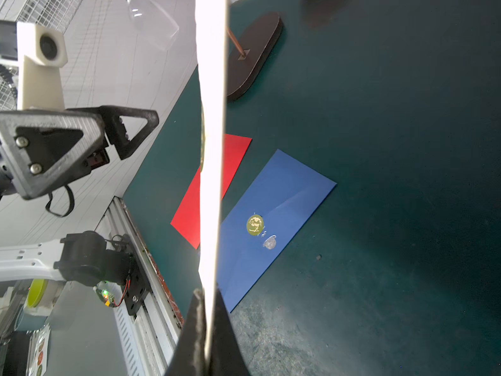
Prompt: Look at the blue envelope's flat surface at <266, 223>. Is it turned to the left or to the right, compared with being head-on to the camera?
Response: left

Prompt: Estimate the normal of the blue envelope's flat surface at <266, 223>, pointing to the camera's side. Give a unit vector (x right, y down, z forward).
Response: [-0.51, -0.40, -0.76]

